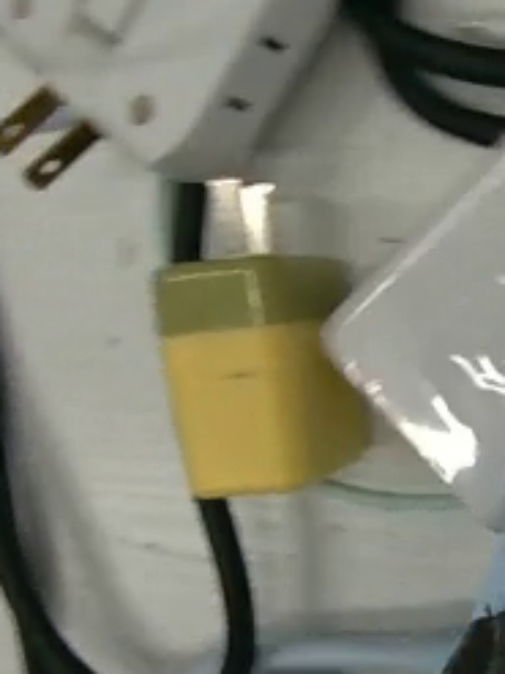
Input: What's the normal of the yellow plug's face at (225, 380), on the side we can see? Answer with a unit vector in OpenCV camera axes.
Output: x=-0.46, y=0.12, z=-0.88
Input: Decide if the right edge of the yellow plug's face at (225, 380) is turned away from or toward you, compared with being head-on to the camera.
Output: toward
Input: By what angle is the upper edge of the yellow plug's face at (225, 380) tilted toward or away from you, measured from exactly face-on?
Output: 10° toward
